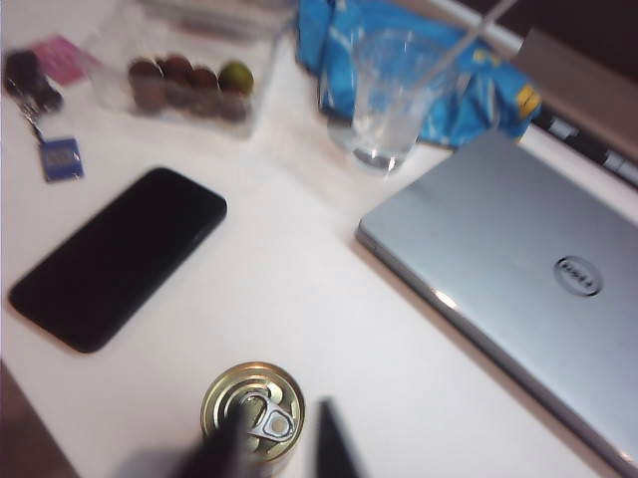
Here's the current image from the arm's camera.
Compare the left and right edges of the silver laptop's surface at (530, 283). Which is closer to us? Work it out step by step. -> Normal (right, down, forward): [0.14, -0.59, -0.79]
Result: the left edge
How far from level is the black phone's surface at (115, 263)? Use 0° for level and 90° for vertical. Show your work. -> Normal (right, down, forward): [0.13, -0.58, -0.80]
Up: [0.14, -0.59, -0.79]
Result: 1°
